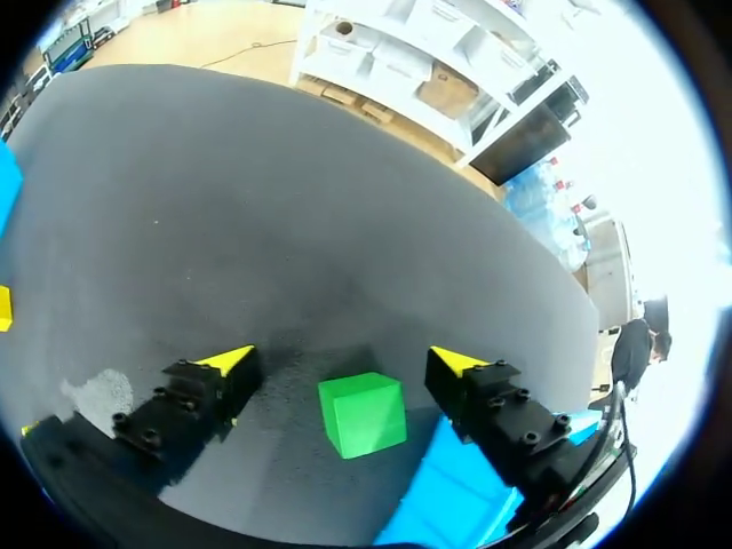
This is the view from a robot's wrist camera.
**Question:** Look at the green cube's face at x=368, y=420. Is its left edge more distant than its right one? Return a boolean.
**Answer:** False

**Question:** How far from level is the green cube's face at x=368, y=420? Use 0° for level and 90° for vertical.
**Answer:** 2 degrees

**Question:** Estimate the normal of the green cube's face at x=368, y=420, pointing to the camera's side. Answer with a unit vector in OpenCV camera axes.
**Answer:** (0.35, -0.17, -0.92)

